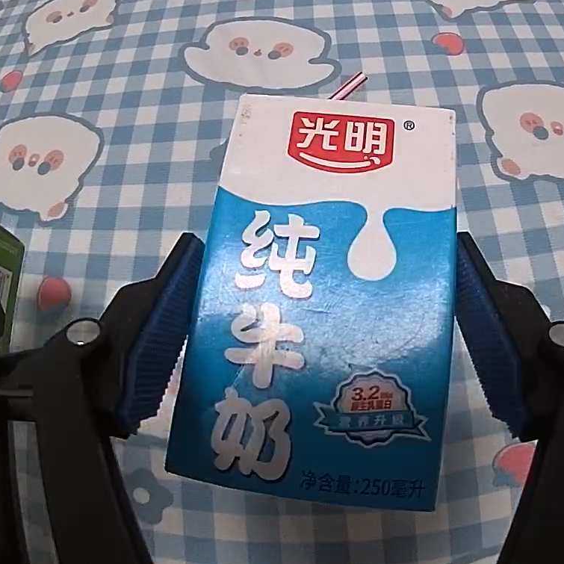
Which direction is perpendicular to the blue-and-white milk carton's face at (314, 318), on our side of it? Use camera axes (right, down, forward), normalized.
(-0.14, -0.23, -0.96)

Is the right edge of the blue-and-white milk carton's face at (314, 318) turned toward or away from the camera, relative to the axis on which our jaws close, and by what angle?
toward by 3 degrees

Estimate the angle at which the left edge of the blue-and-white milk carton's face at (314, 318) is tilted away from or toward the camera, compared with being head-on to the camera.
away by 4 degrees

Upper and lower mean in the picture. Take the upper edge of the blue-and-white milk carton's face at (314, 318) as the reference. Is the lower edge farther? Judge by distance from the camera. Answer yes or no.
no

